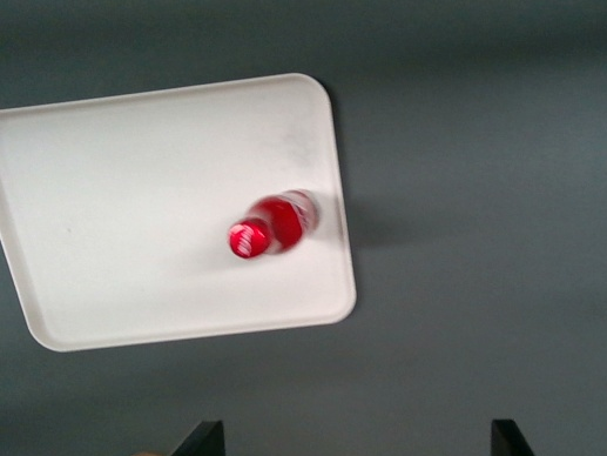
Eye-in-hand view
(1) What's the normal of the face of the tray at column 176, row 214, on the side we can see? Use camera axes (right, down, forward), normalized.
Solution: x=-0.16, y=0.14, z=-0.98
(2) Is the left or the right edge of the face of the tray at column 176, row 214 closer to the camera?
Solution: the right edge
